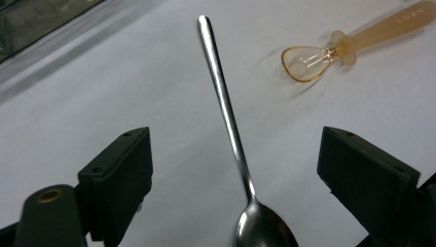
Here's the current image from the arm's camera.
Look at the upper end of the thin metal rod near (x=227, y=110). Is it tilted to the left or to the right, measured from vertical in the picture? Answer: to the left
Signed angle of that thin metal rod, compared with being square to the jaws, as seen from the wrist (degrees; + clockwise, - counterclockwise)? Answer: -16
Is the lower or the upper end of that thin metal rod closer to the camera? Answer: the lower end
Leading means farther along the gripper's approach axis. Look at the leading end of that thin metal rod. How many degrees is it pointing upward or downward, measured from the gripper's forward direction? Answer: upward by 62°
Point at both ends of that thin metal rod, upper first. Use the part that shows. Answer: (x=201, y=16) and (x=251, y=200)
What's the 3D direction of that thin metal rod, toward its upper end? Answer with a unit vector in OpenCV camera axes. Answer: x=-0.25, y=-0.95, z=0.17
